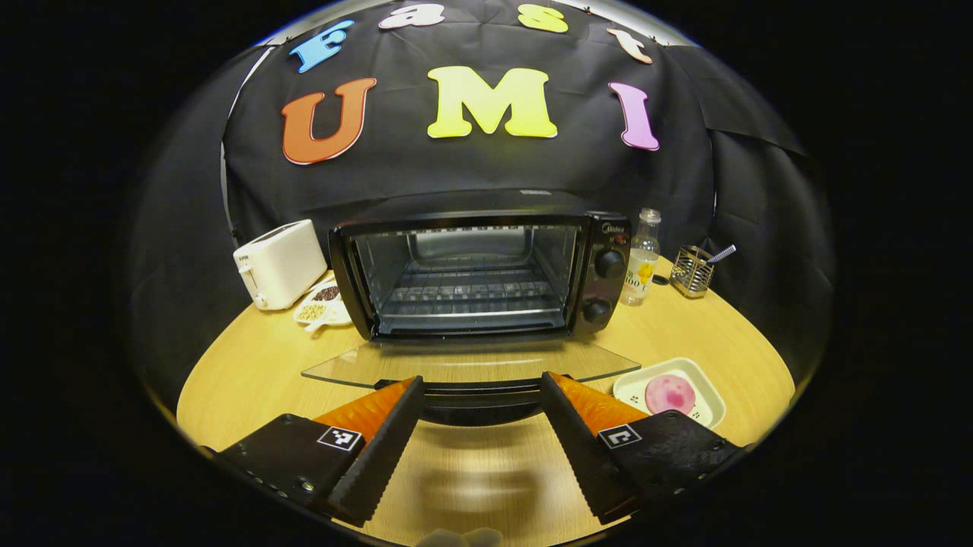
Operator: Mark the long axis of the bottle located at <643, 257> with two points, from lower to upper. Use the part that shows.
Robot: <630, 305> and <650, 208>
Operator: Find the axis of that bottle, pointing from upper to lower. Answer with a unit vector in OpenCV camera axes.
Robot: (-0.06, 0.95, 0.29)
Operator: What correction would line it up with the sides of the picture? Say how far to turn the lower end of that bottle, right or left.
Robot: Turn it 12° right.
